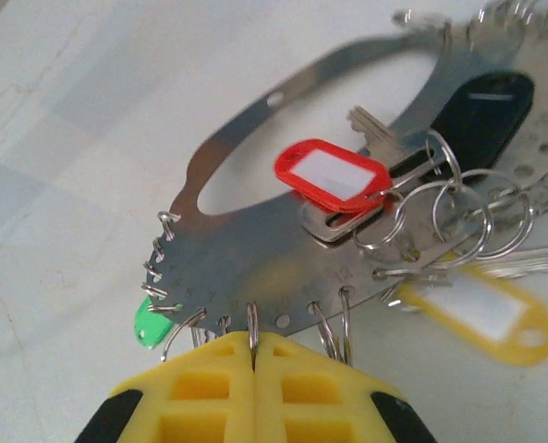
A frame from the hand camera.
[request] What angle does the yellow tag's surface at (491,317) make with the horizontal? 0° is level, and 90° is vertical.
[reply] 4 deg.
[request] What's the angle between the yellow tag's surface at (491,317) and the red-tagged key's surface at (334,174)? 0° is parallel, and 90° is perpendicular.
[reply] 22 deg.
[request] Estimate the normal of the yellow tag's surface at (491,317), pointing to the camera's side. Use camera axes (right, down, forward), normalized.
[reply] [-0.39, -0.24, -0.89]
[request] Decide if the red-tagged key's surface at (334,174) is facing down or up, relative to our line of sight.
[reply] Up.
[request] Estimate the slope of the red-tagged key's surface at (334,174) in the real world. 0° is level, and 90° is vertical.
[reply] 18 deg.
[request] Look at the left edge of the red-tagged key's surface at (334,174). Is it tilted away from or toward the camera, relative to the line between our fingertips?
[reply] Away.
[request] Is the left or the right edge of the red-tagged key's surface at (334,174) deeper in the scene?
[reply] Left.
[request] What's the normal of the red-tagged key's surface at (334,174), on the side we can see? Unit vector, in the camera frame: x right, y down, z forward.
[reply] [-0.38, -0.58, -0.72]
